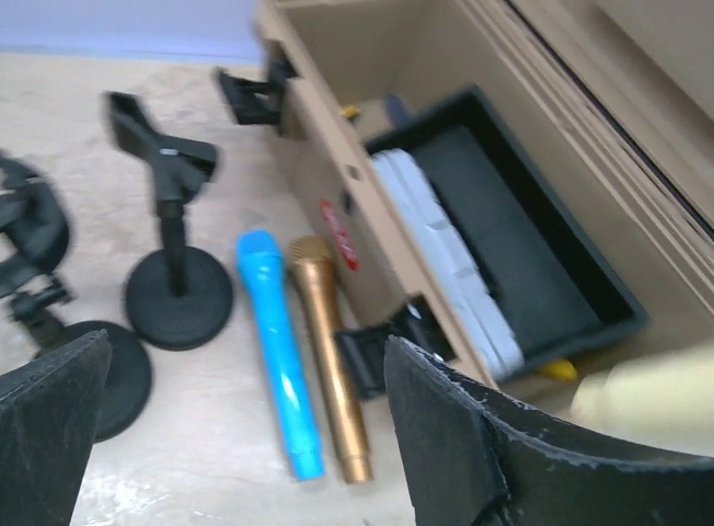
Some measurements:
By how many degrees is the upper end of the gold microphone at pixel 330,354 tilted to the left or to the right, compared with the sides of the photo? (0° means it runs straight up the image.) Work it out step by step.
Ends: upper 305,236; lower 357,483
Result: 12° left.

